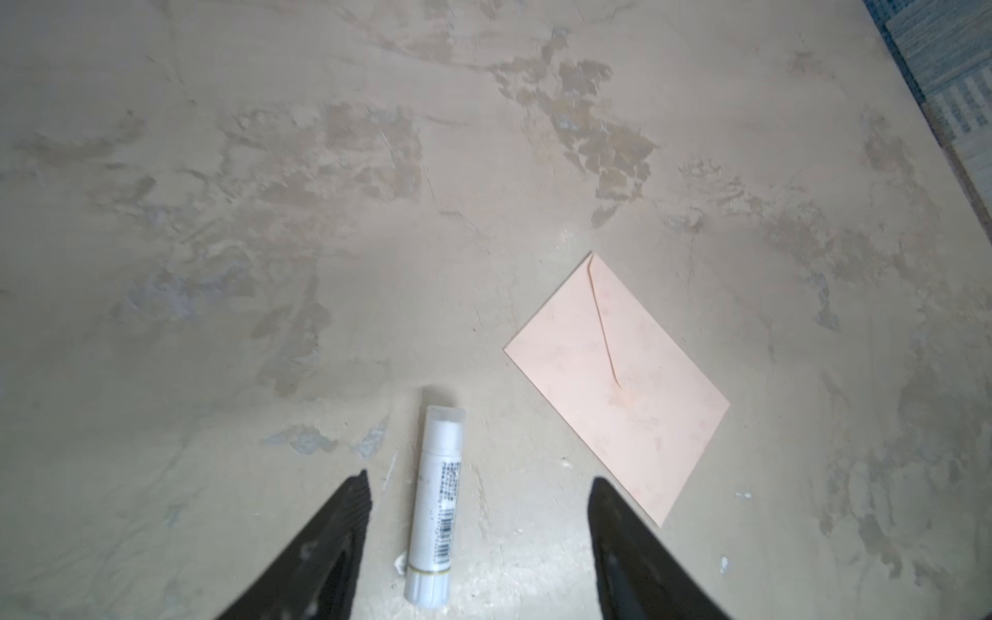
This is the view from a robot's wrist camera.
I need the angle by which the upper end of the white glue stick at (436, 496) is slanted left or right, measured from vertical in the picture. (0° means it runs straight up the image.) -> 6 deg right.
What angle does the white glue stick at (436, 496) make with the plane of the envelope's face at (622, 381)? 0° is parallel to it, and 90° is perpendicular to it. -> 4 deg.
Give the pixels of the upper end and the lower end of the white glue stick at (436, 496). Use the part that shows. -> (445, 406) and (425, 607)
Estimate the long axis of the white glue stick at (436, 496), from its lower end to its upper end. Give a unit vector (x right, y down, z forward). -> [0.08, -0.98, 0.19]
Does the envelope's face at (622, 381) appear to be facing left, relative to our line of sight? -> No.
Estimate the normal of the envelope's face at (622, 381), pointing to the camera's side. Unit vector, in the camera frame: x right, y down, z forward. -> [0.26, -0.23, -0.94]
